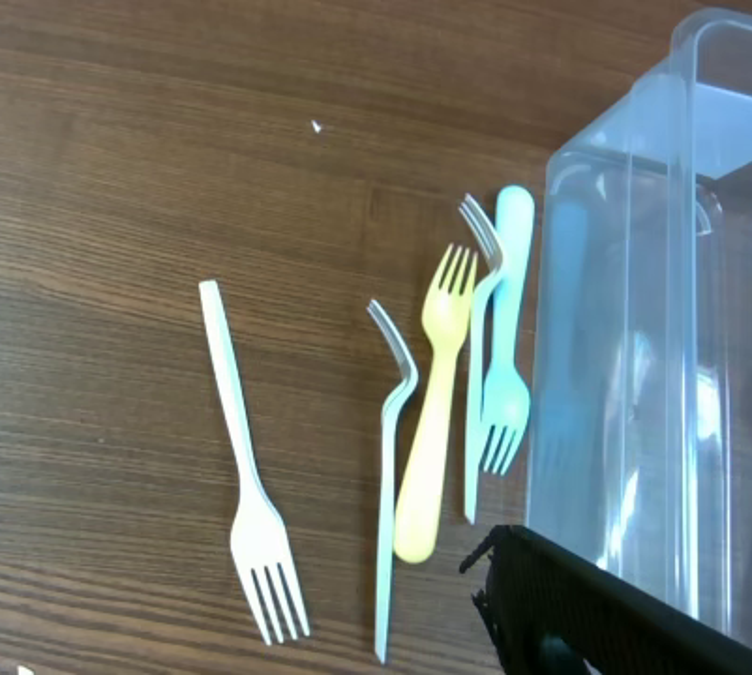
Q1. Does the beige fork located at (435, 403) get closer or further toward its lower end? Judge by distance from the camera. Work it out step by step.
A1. Ends: lower (412, 563); upper (458, 246)
Axis, upper to lower (right, down, forward): x=-0.16, y=0.93, z=-0.32
Result: closer

